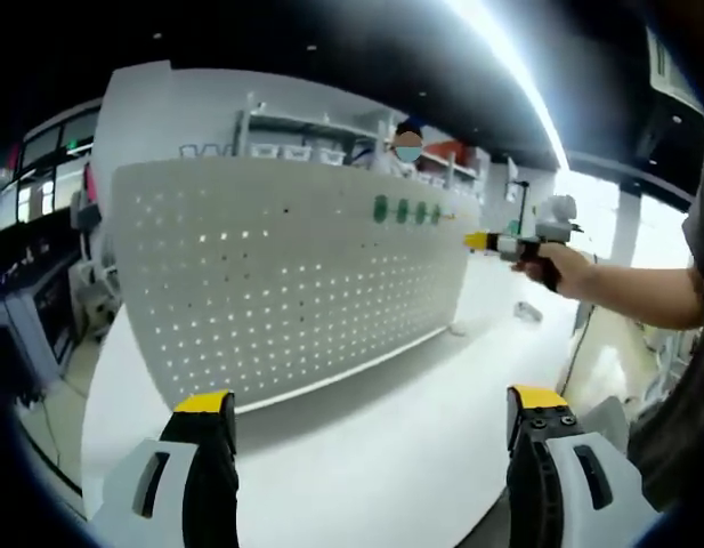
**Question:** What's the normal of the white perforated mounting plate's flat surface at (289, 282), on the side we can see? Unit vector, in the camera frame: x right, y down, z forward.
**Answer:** (0.58, 0.31, -0.75)

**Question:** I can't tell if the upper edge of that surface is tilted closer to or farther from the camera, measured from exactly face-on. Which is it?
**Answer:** closer

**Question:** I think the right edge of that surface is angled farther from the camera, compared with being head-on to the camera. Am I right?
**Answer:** yes

